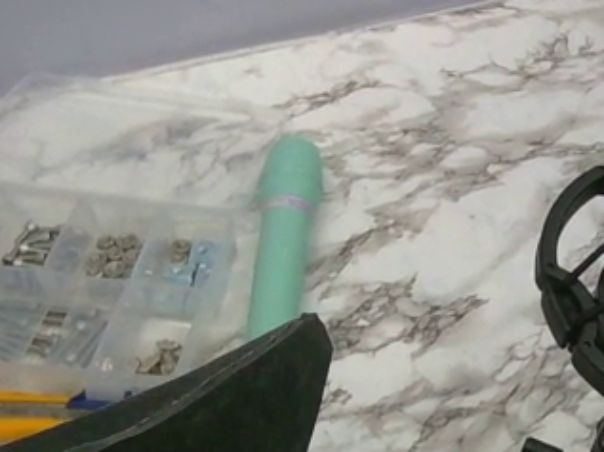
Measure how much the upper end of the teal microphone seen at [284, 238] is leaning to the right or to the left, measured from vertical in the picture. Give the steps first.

Ends: upper [299, 137]; lower [270, 340]
Result: 8 degrees right.

